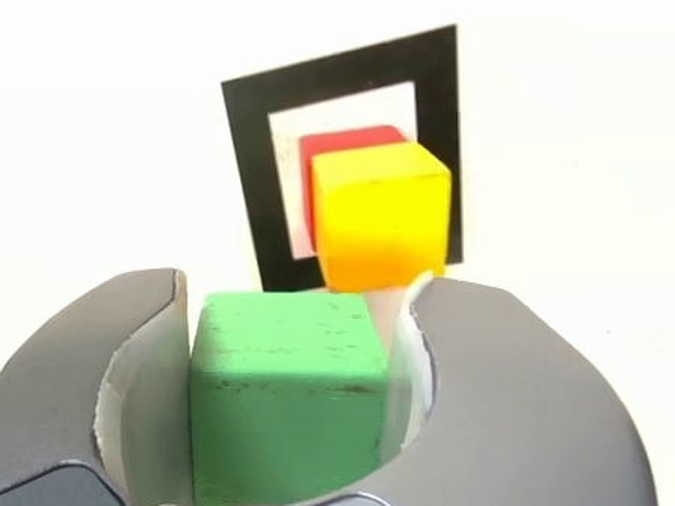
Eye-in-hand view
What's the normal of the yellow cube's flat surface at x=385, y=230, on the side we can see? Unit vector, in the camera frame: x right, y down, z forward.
(0.16, 0.39, -0.91)

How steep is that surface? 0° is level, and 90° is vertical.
1°.

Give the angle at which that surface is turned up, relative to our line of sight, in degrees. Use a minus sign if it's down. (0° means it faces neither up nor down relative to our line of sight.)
-22

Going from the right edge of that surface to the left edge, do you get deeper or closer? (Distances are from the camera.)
Closer.

